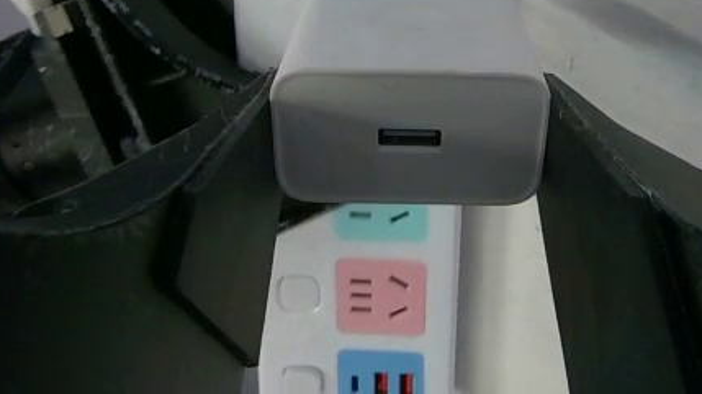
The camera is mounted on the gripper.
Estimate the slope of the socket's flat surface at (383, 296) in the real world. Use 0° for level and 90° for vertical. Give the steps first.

Normal (right, down, forward): [-0.10, 0.55, -0.83]
Up: [-0.77, 0.36, -0.52]
Result: 45°

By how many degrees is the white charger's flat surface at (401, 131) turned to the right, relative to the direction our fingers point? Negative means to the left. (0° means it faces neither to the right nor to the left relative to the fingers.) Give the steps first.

Normal (right, down, forward): [-0.11, 0.51, -0.85]
Fingers: [0.05, -0.91, 0.40]
Result: -1

